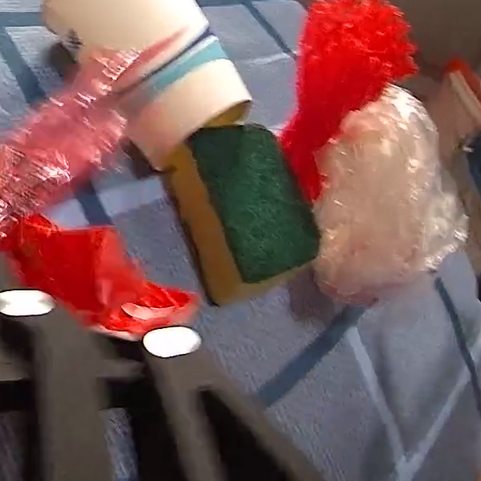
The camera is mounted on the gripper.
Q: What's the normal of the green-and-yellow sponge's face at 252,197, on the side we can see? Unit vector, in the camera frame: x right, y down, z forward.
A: [0.57, -0.44, -0.70]
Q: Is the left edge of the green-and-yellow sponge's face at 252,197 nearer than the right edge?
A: yes
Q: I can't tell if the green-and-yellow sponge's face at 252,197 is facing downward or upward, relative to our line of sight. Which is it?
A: upward
